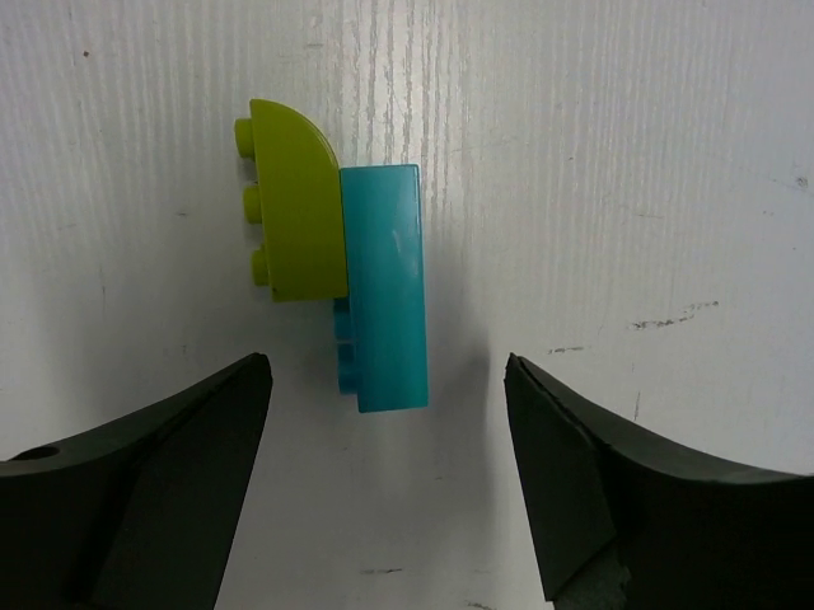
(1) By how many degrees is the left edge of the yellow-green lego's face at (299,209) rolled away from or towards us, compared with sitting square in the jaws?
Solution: towards us by 7°
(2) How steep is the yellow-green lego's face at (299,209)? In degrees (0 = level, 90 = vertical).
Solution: 2°
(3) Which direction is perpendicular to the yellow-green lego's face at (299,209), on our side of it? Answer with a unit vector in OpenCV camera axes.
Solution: [0.11, 0.22, -0.97]
